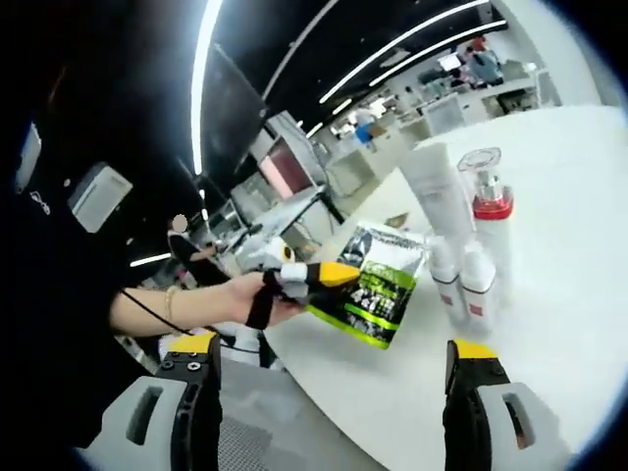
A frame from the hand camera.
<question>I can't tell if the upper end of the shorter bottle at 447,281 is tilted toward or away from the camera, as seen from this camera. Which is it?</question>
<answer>Toward.</answer>
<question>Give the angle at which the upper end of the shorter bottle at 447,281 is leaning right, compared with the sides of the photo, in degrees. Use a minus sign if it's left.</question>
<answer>-17</answer>
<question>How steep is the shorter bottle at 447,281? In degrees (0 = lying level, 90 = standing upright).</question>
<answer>85°.</answer>
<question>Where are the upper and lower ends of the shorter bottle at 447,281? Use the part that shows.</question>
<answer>433,238 and 458,325</answer>
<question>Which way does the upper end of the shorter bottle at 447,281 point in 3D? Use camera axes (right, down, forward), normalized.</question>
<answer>(-0.55, -0.81, -0.23)</answer>
